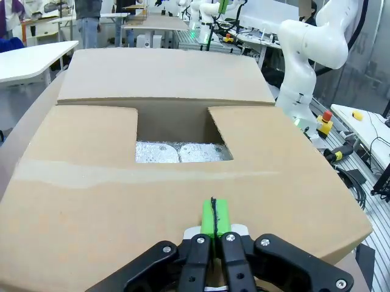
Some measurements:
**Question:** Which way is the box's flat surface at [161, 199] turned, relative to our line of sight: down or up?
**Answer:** Up

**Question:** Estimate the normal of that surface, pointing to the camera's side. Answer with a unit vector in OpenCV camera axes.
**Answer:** (0.13, -0.78, -0.62)

